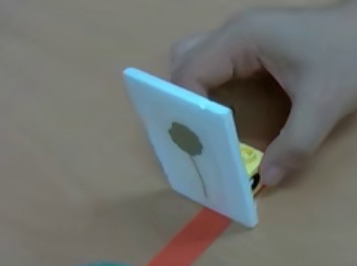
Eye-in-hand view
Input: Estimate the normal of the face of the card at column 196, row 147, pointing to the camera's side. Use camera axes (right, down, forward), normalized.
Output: (-0.61, 0.65, -0.46)
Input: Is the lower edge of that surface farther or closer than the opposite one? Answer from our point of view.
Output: farther
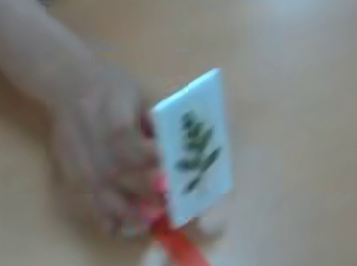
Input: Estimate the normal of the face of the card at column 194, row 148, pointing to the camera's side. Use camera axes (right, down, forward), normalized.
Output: (0.74, 0.24, -0.62)
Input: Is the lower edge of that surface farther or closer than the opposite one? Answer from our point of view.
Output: farther
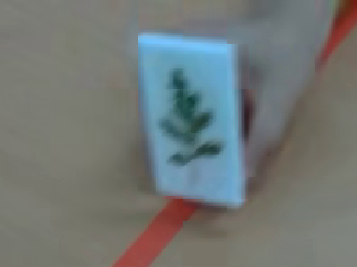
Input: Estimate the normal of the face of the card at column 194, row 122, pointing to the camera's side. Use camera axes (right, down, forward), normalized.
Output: (-0.41, 0.36, -0.84)
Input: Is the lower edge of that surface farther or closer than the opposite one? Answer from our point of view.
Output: farther
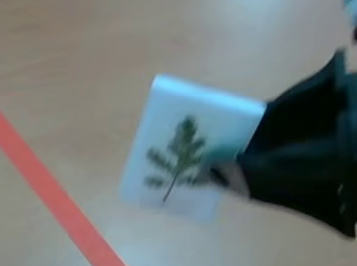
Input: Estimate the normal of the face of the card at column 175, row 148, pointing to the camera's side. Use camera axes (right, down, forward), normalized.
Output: (-0.07, 0.55, -0.83)
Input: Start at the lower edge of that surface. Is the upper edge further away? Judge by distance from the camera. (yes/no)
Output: no
